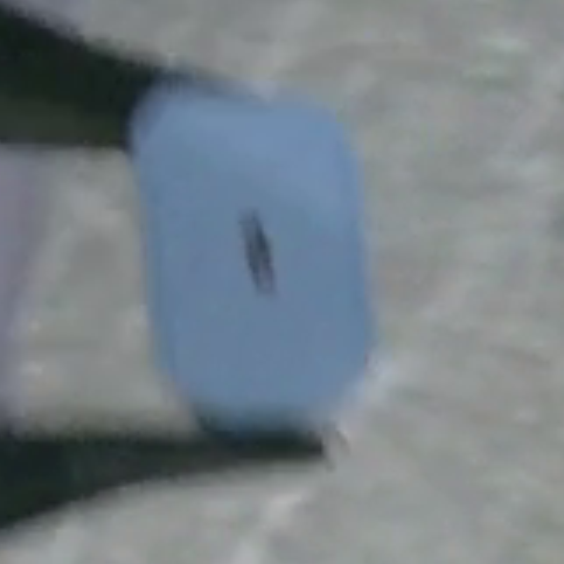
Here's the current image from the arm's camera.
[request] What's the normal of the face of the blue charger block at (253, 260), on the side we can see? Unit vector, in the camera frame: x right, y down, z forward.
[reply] x=-0.02, y=-0.17, z=-0.99
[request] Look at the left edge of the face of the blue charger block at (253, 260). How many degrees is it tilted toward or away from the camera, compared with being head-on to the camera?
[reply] 2° away from the camera
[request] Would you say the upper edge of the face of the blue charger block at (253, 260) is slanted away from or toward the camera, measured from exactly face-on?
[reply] away from the camera
